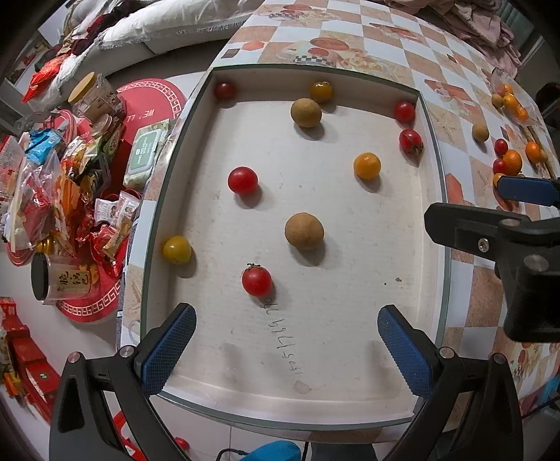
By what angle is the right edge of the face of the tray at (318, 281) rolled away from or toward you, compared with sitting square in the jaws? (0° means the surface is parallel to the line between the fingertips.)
3° toward me
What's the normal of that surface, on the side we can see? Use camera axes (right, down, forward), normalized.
x=-0.06, y=-0.22, z=-0.97
